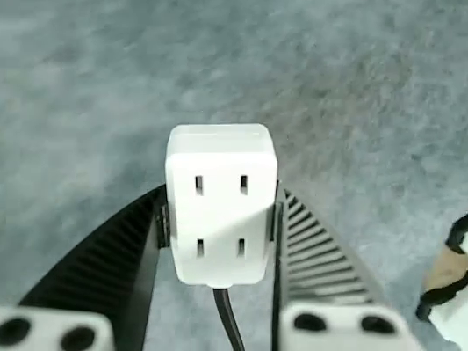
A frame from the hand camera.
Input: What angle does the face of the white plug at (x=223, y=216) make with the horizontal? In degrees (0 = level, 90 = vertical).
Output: 12°
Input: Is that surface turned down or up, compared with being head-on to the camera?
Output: down
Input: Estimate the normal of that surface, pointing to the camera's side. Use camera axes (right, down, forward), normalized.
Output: [0.01, 0.59, -0.81]
